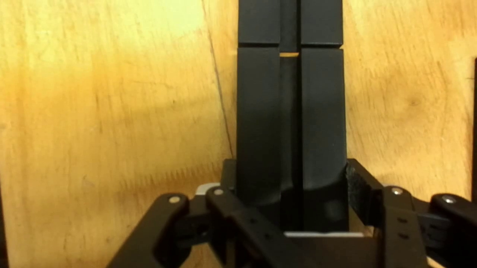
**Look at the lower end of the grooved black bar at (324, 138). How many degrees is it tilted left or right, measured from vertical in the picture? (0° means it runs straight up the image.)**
right by 1°

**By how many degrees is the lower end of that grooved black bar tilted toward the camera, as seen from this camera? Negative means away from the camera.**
6

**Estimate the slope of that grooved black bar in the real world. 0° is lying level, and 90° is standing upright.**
1°

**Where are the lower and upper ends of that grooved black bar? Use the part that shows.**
(326, 231) and (322, 46)

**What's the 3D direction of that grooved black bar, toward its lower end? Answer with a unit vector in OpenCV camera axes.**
x=-0.02, y=0.99, z=-0.11

